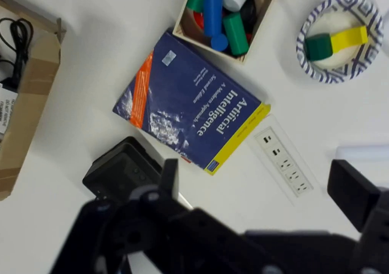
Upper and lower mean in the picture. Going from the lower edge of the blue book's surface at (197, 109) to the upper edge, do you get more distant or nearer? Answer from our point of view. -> nearer
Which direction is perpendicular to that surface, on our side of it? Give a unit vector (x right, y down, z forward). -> [0.00, 0.35, -0.94]
